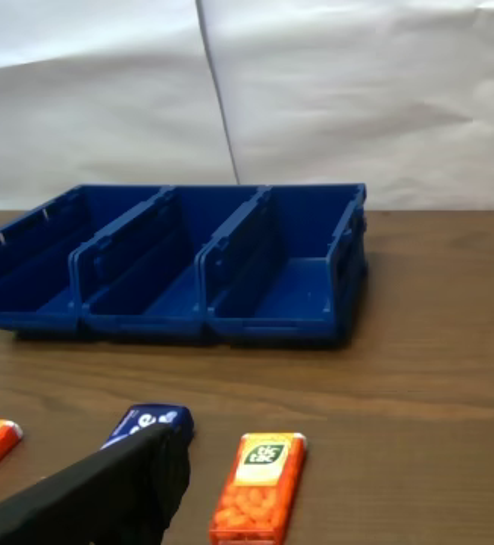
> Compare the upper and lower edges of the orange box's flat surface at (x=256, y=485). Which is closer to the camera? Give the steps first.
Normal (right, down, forward): (-0.19, -0.86, -0.47)
Result: The lower edge
